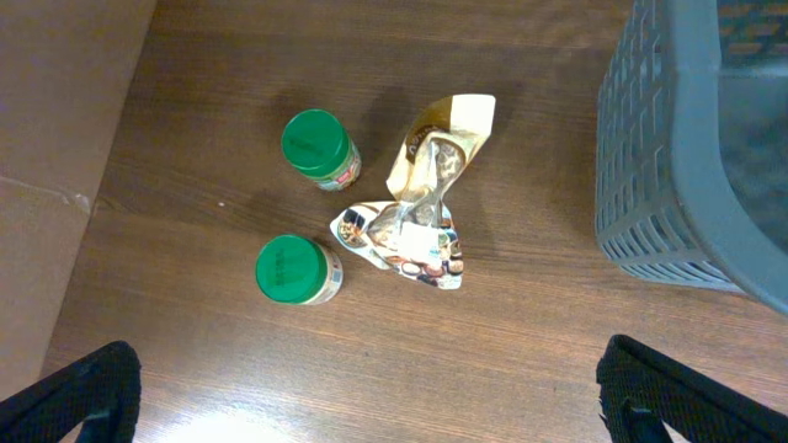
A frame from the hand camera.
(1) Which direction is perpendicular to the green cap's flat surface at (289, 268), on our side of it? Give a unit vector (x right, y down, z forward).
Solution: [-0.16, -0.18, -0.97]
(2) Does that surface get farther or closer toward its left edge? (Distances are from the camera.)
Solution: farther
